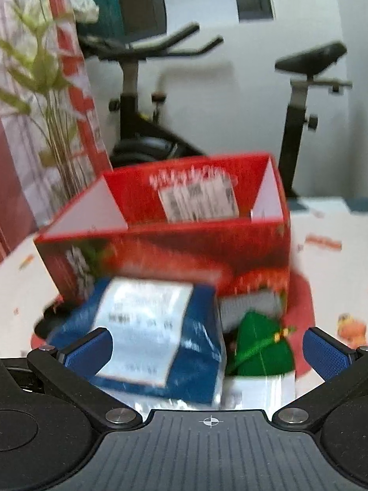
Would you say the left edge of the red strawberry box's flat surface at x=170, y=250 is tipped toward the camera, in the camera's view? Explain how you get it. Normal (right, down, forward): [-0.19, 0.55, -0.81]
Result: No.
